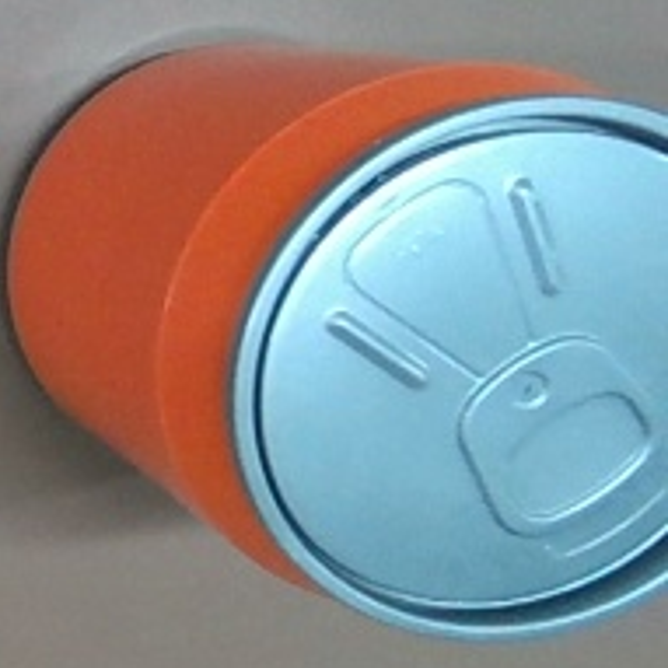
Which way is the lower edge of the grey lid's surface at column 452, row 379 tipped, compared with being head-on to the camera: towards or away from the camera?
Away from the camera
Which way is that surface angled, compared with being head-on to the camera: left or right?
Right
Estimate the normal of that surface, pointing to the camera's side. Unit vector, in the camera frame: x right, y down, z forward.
x=0.45, y=0.24, z=-0.86
